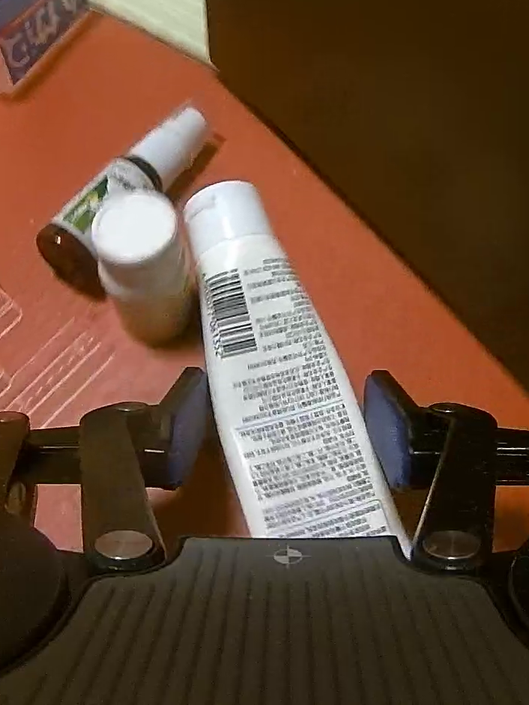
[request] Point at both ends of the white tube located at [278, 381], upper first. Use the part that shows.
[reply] [216, 183] and [344, 575]
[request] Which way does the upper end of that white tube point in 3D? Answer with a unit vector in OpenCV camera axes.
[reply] (-0.25, -0.81, 0.53)
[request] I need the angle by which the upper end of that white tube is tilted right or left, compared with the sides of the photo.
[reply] 18° left
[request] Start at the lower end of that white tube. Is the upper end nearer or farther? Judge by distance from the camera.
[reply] farther
